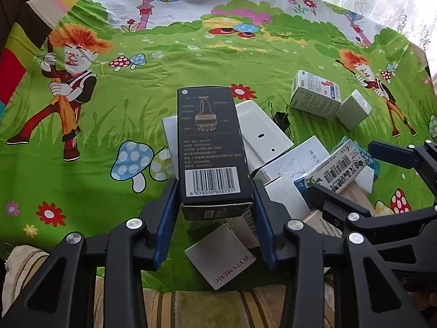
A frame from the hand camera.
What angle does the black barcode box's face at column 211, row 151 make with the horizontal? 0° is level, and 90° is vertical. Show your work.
Normal (right, down, forward): (0.03, -0.46, -0.89)
Up: (0.11, -0.43, -0.90)
Result: 5°
